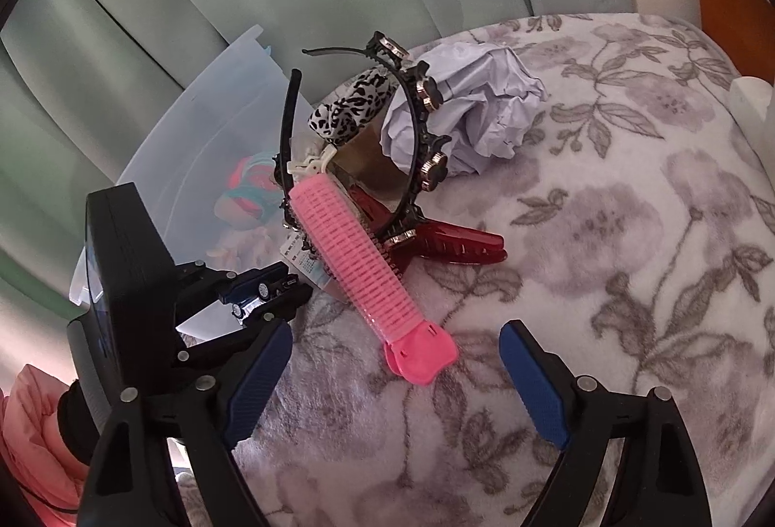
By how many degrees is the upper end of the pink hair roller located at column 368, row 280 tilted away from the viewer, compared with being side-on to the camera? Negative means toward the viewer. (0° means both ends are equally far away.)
-1
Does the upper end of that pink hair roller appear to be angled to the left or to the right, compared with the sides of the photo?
Left.
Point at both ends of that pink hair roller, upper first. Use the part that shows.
column 302, row 180 and column 438, row 376
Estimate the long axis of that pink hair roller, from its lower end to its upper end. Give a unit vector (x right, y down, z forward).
(-0.57, -0.82, -0.01)
